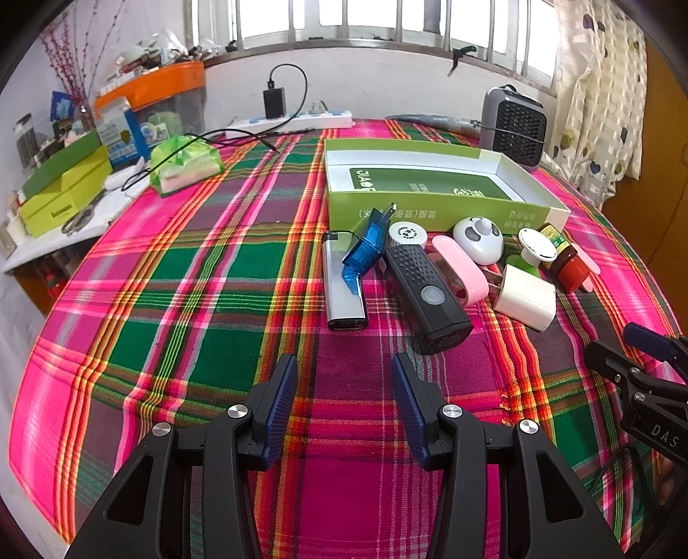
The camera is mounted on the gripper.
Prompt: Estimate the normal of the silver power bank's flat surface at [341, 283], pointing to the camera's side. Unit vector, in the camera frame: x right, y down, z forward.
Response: (0.01, -0.68, -0.73)

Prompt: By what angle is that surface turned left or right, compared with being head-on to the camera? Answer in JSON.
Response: {"direction": "none", "degrees": 0}

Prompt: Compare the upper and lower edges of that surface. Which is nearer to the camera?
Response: lower

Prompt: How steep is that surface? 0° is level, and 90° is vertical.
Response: 2 deg

